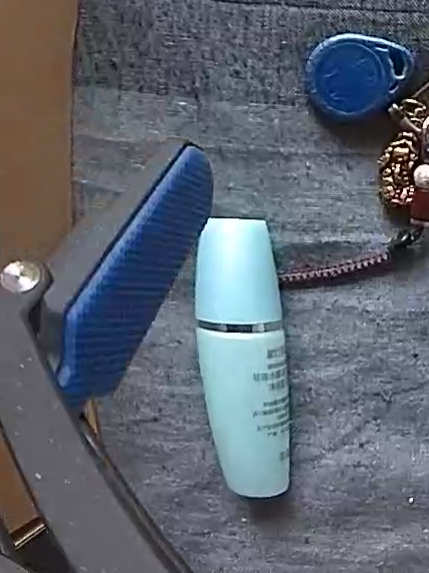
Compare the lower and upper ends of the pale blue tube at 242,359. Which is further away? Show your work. Ends: lower 260,497; upper 233,218
Axis, upper to lower (right, down, forward): (0.01, 0.99, 0.11)
Result: lower
